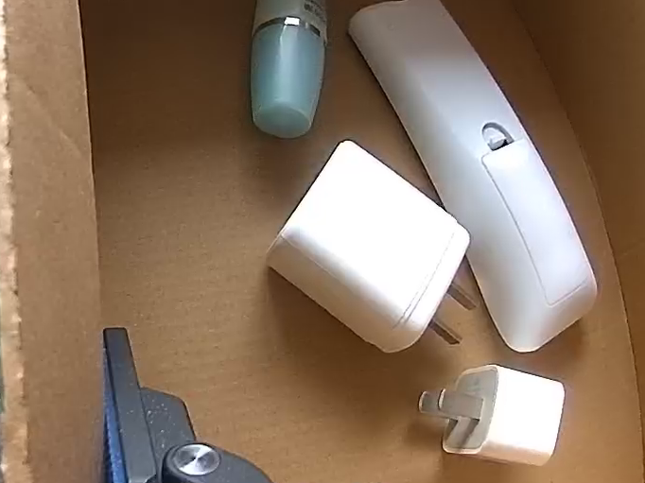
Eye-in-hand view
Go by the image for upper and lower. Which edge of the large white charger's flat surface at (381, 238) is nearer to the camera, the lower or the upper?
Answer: Lower.
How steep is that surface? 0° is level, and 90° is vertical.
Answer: 4 deg.
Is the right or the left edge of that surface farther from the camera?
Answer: Right.
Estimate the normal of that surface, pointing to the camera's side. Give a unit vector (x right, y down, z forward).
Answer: (0.26, -0.32, -0.91)
